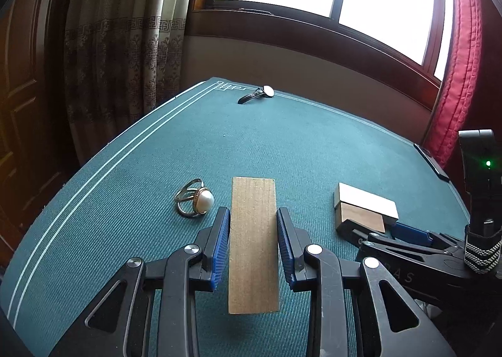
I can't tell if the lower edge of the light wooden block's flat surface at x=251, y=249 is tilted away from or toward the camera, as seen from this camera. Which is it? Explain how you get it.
Normal (right, down, forward): [0.12, -0.54, -0.83]
Result: toward

